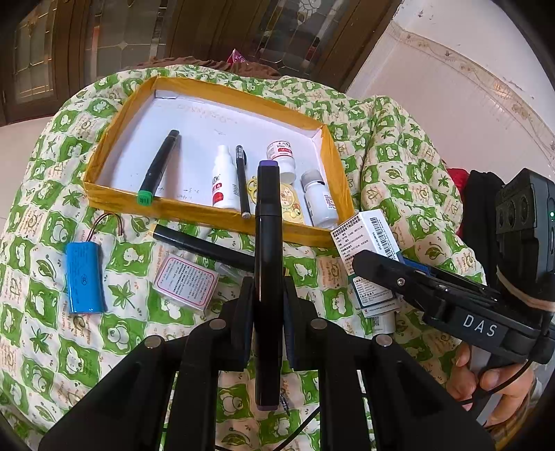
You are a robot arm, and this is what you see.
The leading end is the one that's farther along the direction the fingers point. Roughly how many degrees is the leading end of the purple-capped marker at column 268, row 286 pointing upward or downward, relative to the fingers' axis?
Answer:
Upward by 61°.
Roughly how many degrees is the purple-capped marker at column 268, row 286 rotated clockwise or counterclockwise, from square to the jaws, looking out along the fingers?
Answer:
0°.
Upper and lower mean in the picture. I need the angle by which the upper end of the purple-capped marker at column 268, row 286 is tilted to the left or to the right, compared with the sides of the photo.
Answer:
0°.
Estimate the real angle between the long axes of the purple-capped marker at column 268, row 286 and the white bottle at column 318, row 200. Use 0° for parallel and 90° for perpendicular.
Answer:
15°.
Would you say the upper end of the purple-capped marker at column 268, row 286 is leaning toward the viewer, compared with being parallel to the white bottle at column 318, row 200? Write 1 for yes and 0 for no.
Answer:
1
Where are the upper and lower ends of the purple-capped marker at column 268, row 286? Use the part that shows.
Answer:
column 268, row 160 and column 269, row 410
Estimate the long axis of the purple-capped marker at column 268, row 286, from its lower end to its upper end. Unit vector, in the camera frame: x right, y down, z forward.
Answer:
(-0.02, -0.97, 0.24)
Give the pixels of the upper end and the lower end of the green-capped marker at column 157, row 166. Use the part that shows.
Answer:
column 175, row 129 and column 142, row 205
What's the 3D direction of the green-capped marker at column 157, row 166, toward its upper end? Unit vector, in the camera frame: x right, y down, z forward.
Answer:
(-0.21, -0.72, 0.66)
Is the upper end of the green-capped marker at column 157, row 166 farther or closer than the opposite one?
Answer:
Farther.
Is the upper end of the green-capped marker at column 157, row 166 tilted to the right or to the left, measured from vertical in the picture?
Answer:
To the right.
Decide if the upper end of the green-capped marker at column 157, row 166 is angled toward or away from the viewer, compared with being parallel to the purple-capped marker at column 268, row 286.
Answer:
Away from the viewer.
